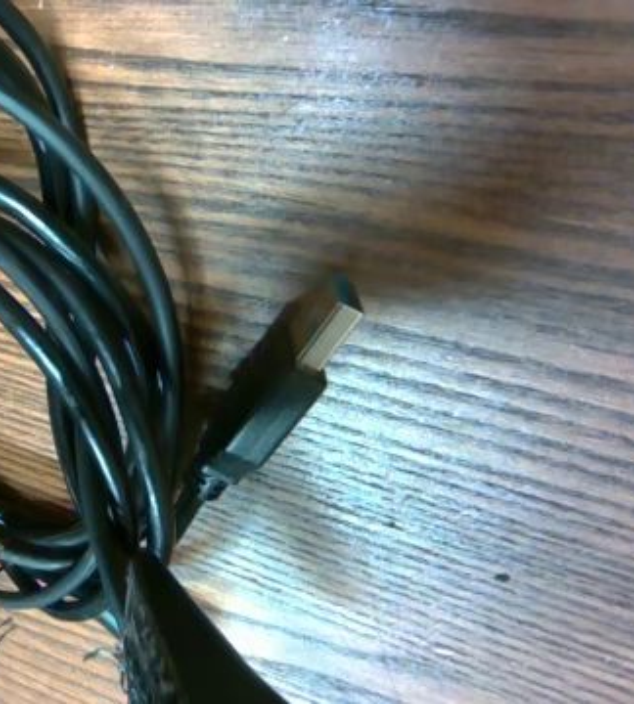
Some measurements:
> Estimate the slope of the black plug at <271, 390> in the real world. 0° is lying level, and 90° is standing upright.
18 degrees
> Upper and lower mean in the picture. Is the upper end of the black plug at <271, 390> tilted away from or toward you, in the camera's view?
toward
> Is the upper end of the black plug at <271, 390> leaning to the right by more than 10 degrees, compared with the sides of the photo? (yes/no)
yes
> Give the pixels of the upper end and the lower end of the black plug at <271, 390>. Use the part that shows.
<343, 278> and <203, 496>
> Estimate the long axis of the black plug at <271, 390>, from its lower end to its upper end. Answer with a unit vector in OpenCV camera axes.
(0.51, -0.84, -0.17)
